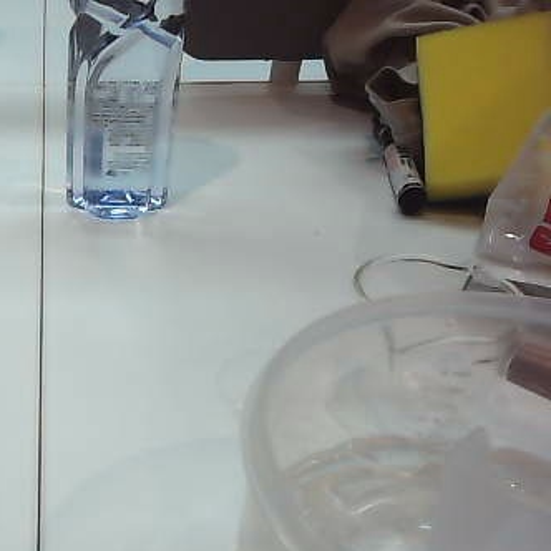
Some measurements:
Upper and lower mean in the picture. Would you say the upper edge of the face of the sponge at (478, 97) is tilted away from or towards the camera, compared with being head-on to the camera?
Away from the camera.
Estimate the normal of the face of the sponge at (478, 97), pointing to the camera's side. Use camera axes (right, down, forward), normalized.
[-0.18, -0.30, -0.94]
